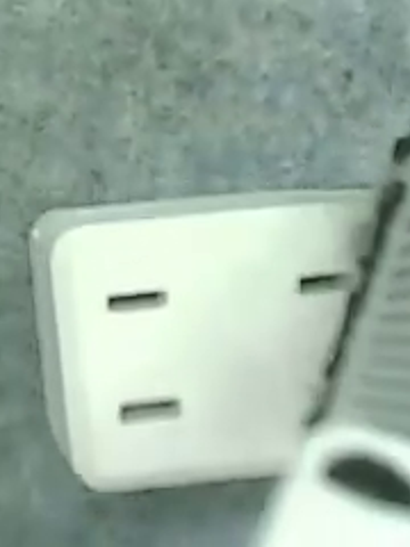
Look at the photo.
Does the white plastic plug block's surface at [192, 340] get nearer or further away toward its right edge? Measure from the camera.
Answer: Further away
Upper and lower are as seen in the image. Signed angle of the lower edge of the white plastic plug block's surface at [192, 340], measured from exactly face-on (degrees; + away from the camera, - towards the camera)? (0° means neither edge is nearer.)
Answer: 20
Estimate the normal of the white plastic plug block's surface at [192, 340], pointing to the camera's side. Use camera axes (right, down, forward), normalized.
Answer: x=0.22, y=0.28, z=-0.93
